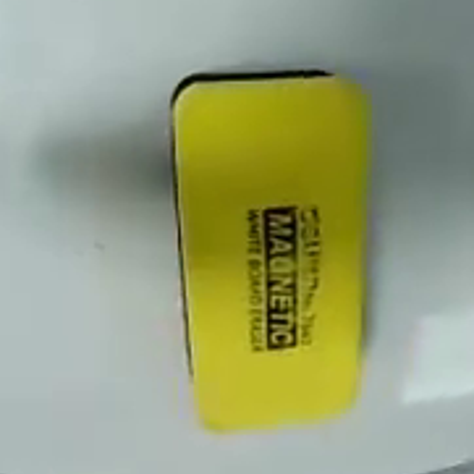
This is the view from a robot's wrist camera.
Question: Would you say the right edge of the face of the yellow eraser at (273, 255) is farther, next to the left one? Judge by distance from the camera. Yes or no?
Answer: yes

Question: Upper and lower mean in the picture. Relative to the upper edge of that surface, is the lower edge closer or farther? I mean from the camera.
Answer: farther

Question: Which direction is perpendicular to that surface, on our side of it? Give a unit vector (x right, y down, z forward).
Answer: (0.13, 0.39, -0.91)

